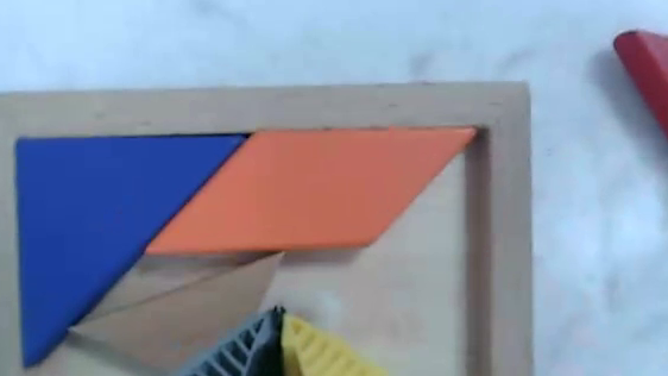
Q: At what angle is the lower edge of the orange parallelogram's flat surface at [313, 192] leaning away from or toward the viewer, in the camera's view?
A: 5 deg toward the viewer
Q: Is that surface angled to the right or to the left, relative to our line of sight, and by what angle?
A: 3 deg to the right
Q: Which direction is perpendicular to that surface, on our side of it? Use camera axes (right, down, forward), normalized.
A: (0.09, -0.09, -0.99)
